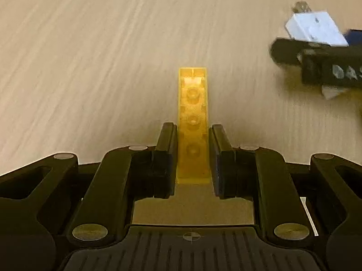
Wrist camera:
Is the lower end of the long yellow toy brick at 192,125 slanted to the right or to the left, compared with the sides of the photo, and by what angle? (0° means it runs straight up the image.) 2 degrees right
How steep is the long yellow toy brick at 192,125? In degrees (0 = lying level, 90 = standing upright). 3 degrees
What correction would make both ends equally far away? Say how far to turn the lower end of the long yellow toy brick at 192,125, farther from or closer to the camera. Turn it 25 degrees farther from the camera
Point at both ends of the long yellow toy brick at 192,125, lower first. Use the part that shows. 194,183 and 191,67
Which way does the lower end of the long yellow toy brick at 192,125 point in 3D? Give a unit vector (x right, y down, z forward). [0.01, 0.92, -0.39]
